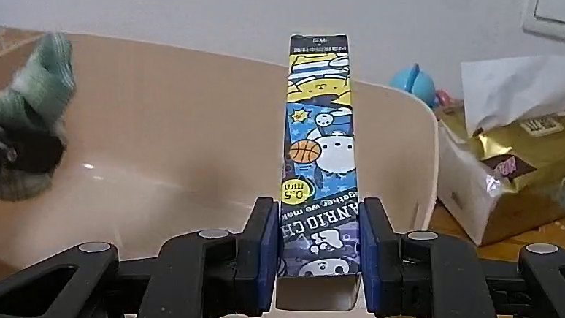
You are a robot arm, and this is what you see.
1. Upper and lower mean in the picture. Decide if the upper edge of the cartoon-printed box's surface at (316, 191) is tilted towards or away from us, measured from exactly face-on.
Away
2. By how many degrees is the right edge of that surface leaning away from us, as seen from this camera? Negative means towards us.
-4
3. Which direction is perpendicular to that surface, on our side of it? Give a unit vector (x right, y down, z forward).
x=-0.09, y=-0.72, z=-0.69
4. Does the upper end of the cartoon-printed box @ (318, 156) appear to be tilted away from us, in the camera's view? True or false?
True
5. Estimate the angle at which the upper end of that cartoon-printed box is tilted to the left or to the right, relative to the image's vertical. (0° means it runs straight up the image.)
1° right
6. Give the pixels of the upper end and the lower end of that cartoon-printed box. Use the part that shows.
(320, 35) and (316, 277)
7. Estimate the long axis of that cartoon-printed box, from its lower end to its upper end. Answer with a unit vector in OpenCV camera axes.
x=0.06, y=-0.70, z=0.71
